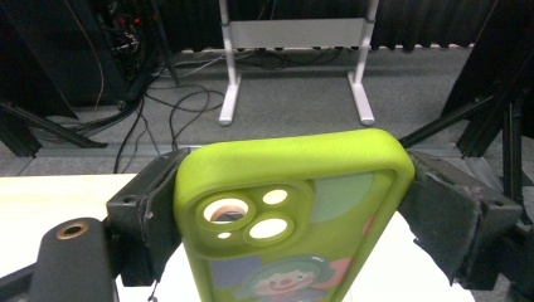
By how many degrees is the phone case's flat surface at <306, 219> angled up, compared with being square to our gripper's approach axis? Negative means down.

-21

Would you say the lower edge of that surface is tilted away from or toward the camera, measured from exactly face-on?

away

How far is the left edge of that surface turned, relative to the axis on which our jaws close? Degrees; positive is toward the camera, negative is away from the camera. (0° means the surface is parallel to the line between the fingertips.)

10

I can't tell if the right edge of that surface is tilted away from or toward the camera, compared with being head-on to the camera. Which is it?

away

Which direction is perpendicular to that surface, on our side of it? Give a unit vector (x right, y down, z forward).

x=0.18, y=0.62, z=-0.77

